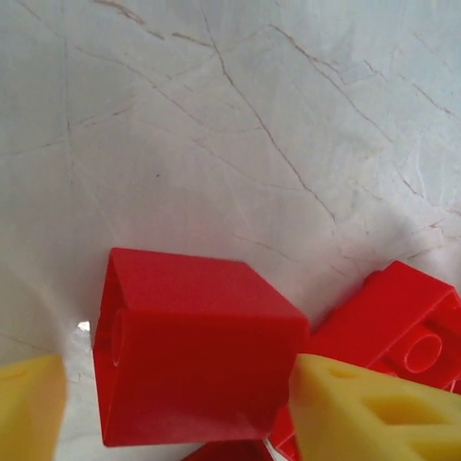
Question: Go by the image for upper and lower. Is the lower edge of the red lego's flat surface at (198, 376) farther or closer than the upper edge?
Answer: farther

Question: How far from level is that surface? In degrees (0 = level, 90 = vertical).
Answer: 3 deg

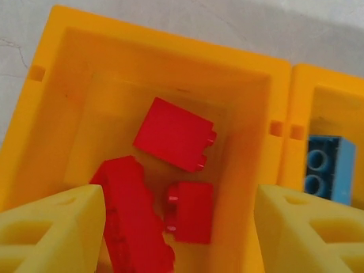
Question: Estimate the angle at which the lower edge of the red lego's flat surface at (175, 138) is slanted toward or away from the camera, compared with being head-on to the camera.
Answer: 3 deg toward

